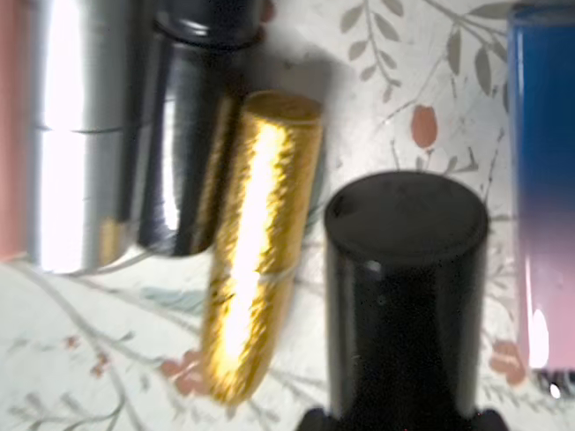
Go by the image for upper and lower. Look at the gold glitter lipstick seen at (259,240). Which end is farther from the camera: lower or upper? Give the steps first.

Ends: upper (289,93); lower (225,404)
Axis, lower to upper (right, down, forward): [0.18, -0.86, -0.48]
Result: Lower

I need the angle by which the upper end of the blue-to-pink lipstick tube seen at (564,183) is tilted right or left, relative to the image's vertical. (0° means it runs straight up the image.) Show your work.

Ends: upper (560,4); lower (569,373)
Result: Left by 1 degree

